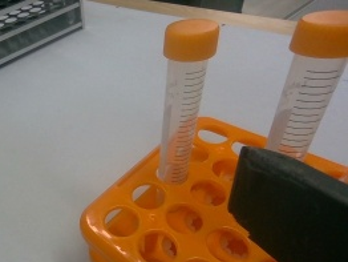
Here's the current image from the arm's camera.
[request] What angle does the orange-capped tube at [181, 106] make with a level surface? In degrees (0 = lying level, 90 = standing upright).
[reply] 88°
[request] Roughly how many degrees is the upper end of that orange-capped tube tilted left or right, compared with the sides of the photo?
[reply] 7° right
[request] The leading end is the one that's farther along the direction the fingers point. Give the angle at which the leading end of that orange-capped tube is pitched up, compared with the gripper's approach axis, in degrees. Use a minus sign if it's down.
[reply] -66
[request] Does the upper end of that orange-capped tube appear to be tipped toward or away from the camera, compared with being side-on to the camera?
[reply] toward the camera
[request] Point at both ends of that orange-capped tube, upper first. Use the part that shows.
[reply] [191, 19] and [171, 183]
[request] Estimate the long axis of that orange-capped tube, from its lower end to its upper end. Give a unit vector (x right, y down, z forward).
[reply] x=0.07, y=-0.80, z=-0.60
